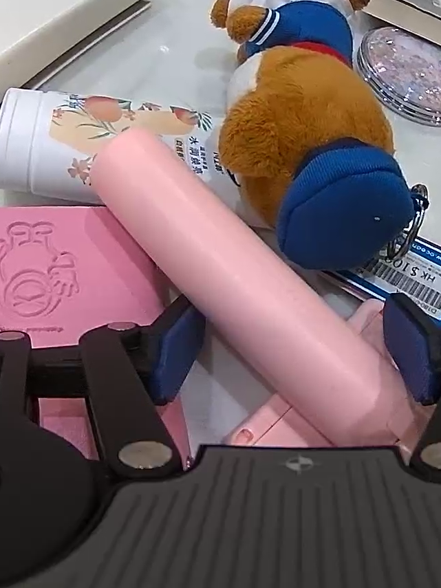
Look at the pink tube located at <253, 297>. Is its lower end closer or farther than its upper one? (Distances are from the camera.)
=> closer
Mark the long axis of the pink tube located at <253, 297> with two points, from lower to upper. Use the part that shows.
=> <403, 445> and <111, 139>
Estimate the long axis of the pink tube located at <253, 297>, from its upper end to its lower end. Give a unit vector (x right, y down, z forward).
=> [0.67, 0.72, -0.18]
